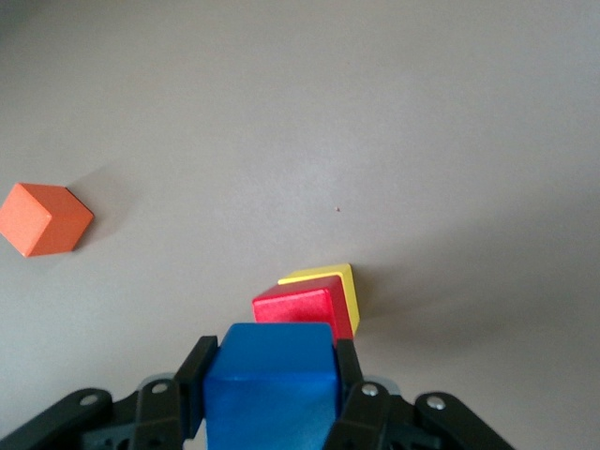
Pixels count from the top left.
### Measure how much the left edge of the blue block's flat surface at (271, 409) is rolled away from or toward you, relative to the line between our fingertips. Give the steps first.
Normal (right, down, forward): [-0.01, 0.02, -1.00]
Line between the fingertips: [1.00, -0.01, 0.00]
Result: 1 deg away from me

